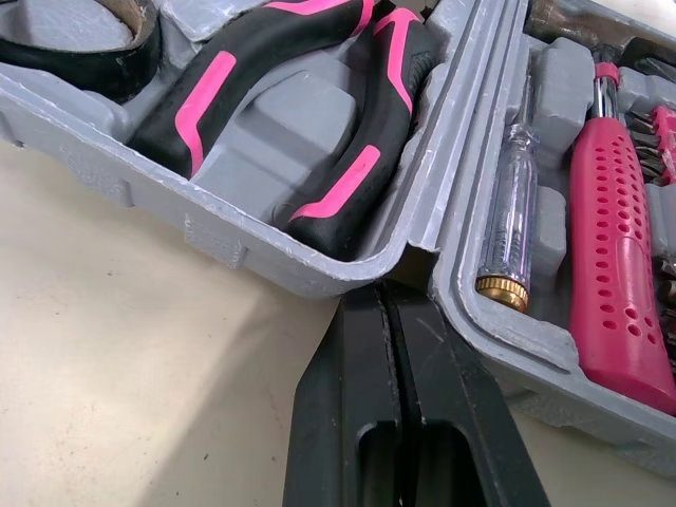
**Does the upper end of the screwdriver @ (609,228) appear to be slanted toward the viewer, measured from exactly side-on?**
no

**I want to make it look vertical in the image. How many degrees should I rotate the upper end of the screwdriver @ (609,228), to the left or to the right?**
turn it right by 4°

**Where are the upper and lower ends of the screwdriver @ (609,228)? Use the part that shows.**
(597,47) and (620,407)

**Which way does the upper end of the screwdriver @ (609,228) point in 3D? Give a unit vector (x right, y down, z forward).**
(0.35, -0.72, 0.60)

